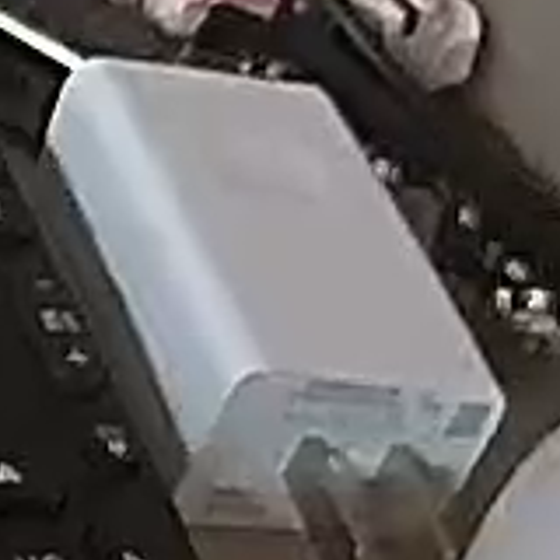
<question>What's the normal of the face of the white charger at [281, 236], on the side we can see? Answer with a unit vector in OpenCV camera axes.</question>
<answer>[0.41, -0.72, -0.56]</answer>
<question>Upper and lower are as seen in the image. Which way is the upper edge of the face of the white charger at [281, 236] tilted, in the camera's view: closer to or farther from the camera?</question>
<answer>Farther from the camera.</answer>
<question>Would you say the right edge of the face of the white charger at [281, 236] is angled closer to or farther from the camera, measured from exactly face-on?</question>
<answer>Farther from the camera.</answer>
